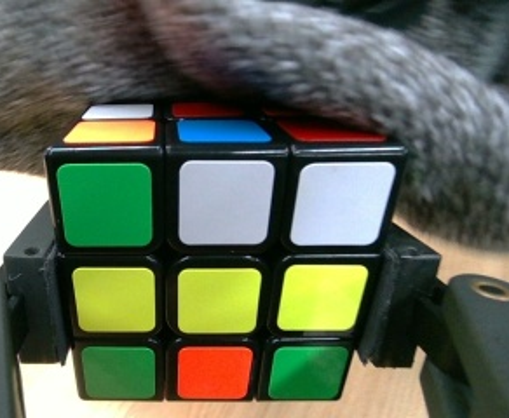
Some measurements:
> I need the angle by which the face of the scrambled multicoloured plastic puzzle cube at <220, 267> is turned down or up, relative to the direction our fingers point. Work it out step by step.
Normal (right, down, forward): [0.19, 0.41, -0.89]
Fingers: [-0.23, -0.30, 0.93]
Result: down by 7 degrees
